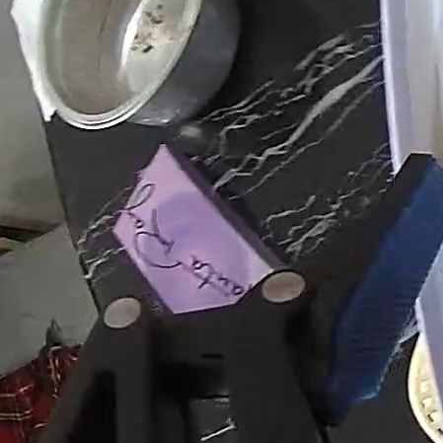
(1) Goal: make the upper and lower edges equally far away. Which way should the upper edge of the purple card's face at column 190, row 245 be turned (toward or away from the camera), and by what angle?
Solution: turn it away from the camera by 2°
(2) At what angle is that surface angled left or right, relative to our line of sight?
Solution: left by 39°
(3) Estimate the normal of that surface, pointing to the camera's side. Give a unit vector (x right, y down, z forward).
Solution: x=-0.59, y=-0.01, z=-0.81
